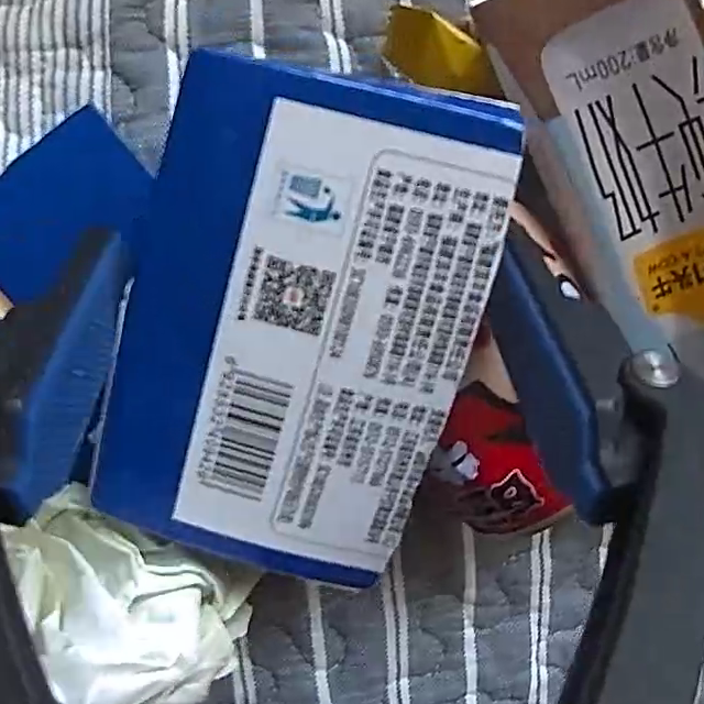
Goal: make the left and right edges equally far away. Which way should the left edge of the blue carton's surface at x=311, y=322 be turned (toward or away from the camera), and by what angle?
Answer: Turn it 8 degrees toward the camera.
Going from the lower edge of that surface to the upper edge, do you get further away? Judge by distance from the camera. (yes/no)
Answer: No.
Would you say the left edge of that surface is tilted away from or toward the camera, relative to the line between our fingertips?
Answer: Away from the camera.
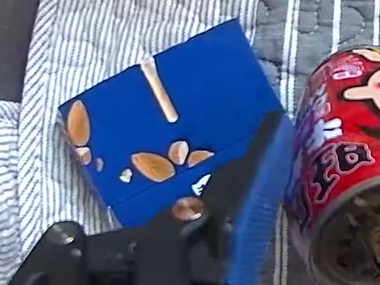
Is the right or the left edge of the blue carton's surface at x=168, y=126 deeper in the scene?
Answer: The left edge.
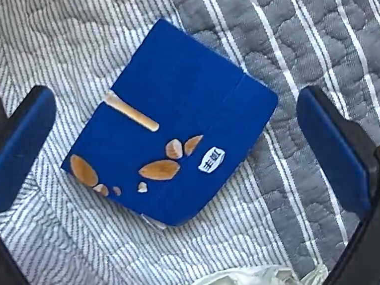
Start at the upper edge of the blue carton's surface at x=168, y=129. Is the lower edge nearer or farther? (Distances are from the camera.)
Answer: Farther.
